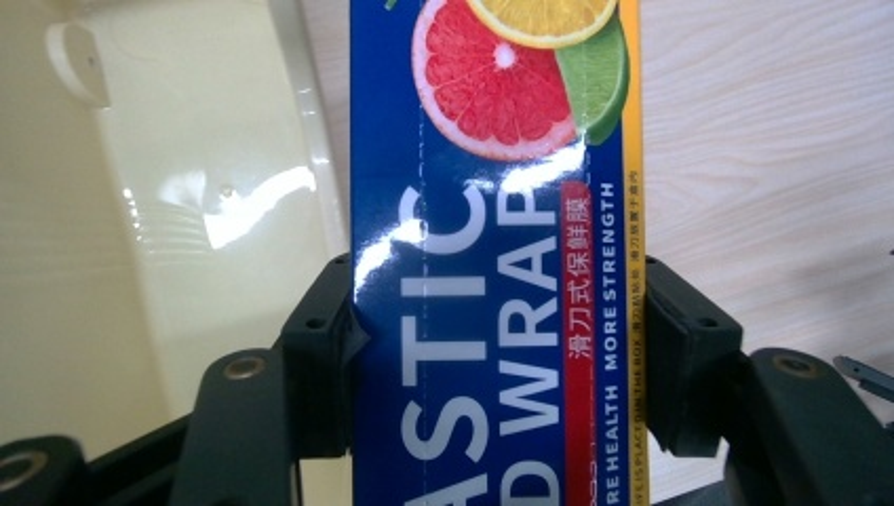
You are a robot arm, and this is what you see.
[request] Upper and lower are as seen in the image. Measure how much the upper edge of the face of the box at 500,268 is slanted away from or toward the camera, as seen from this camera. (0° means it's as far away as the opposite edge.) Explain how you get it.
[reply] Normal (right, down, forward): x=0.04, y=-0.03, z=-1.00
Result: 0 deg
